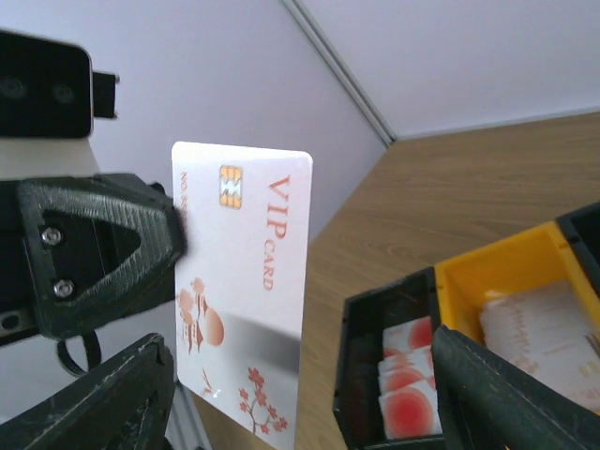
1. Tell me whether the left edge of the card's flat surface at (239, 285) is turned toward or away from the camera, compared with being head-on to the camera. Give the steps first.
Normal (right, down, forward): x=-0.58, y=0.16, z=-0.80
Result: away from the camera
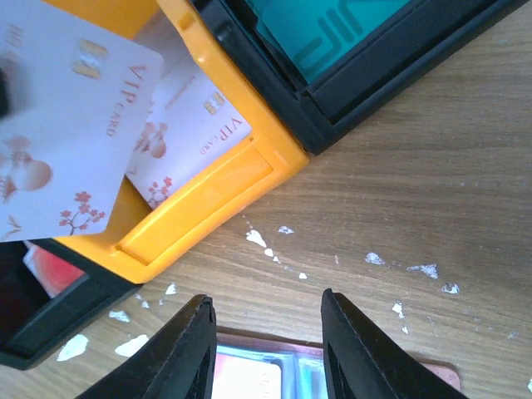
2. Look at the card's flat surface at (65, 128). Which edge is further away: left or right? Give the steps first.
Normal (right, down, forward): x=0.72, y=0.51, z=-0.47
Result: the right edge
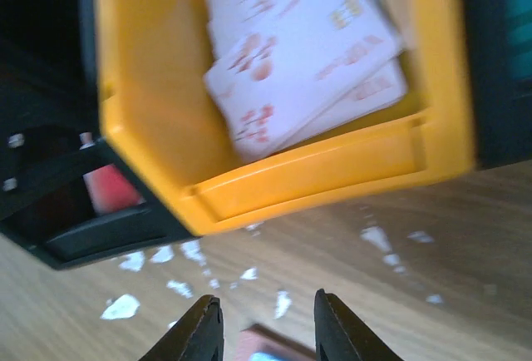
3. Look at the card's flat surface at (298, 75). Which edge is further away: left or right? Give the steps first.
Normal (right, down, forward): x=-0.40, y=0.07, z=-0.91
Result: the left edge
